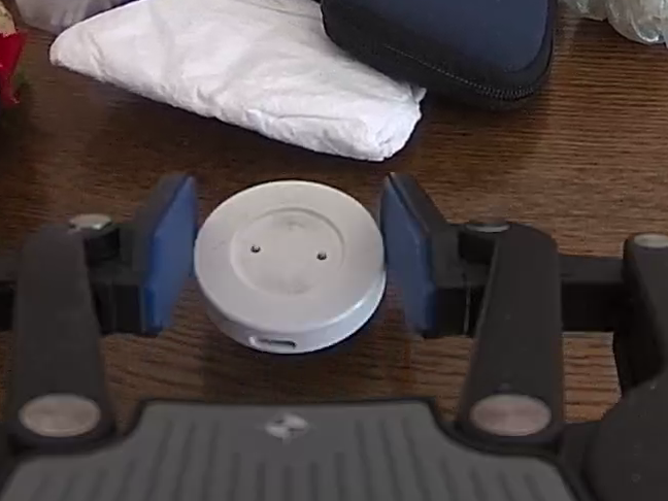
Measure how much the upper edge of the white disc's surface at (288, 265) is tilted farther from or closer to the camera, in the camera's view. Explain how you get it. Normal (right, down, forward): (-0.02, -0.55, -0.84)
Result: farther from the camera by 32 degrees
